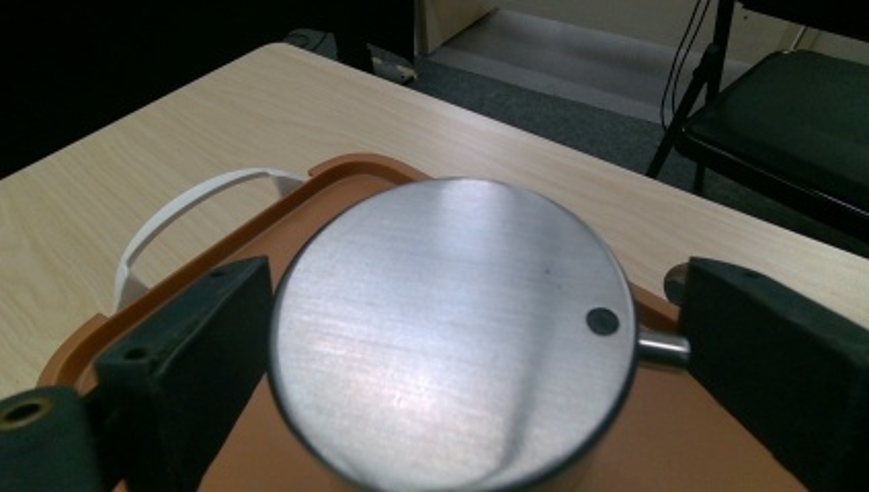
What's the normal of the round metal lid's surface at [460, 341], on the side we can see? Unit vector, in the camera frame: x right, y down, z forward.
(-0.08, -0.65, -0.76)
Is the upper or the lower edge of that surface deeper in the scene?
the upper edge
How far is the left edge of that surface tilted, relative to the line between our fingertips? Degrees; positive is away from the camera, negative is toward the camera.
5
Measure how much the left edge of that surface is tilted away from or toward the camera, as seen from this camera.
away from the camera by 2°
